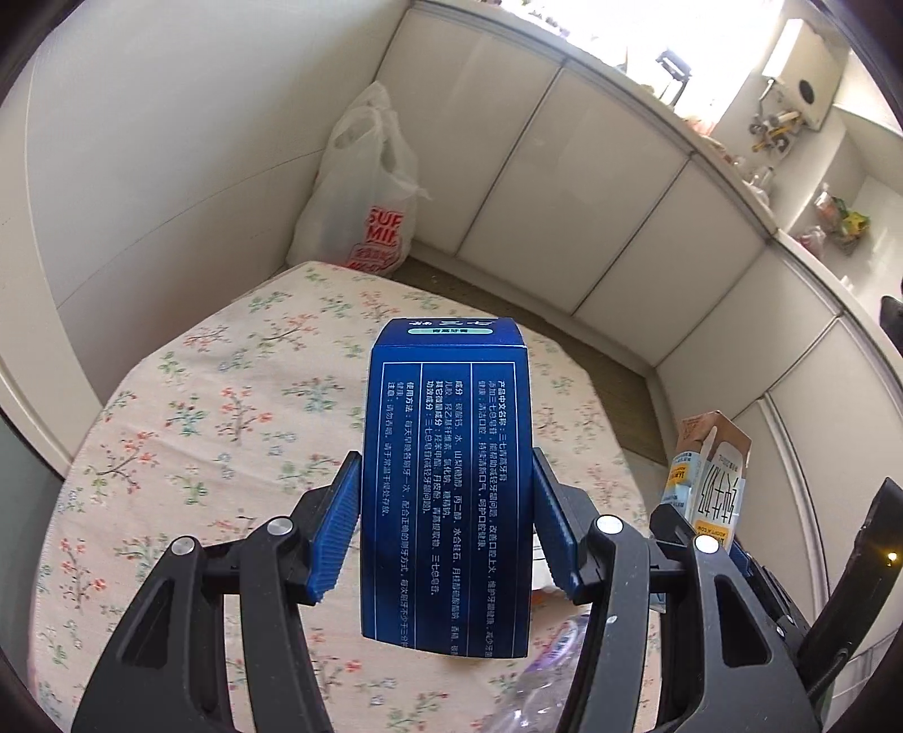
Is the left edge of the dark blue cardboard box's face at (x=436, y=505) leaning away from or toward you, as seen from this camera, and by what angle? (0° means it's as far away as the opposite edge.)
away by 9 degrees

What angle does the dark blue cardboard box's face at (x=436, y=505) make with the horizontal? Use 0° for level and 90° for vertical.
38 degrees

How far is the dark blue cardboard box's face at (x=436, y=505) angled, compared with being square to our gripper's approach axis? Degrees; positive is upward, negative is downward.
35

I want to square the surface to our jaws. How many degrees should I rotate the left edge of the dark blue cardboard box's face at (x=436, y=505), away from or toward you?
turn it toward me by 9 degrees

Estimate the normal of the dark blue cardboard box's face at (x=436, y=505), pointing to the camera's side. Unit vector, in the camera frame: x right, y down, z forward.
x=-0.12, y=-0.36, z=-0.93

